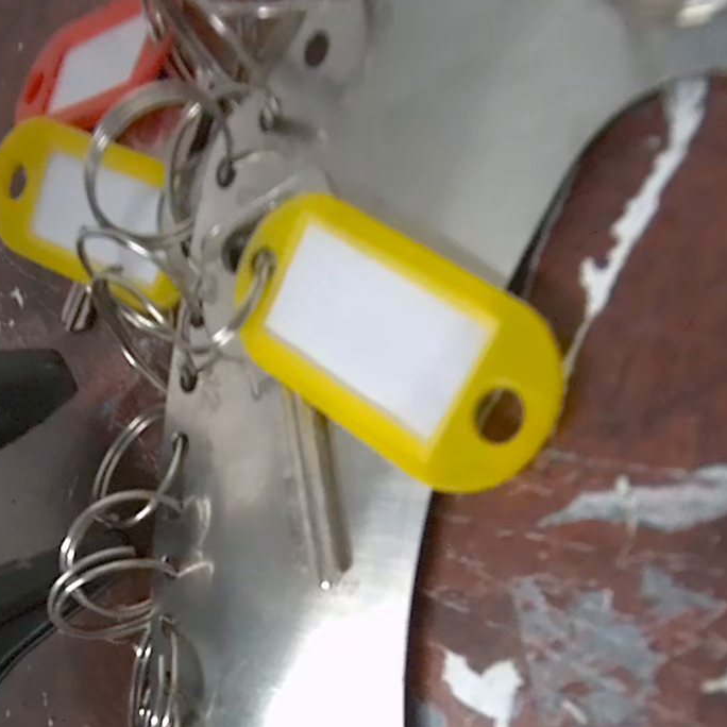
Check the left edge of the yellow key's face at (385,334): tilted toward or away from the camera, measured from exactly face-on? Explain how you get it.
Normal (right, down, forward): x=-0.44, y=-0.21, z=-0.87
Result: away
